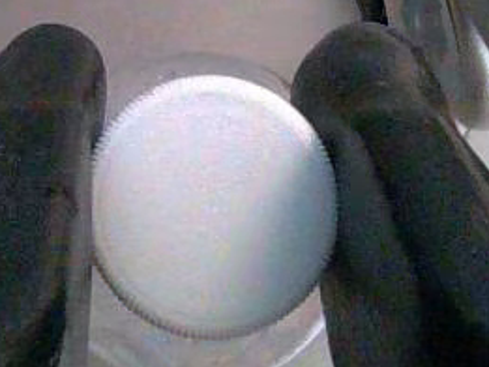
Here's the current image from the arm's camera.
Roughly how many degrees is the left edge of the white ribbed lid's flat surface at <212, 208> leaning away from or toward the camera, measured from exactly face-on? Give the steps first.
Normal (right, down, forward): [0.13, 0.13, -0.98]
Result: 5 degrees toward the camera.
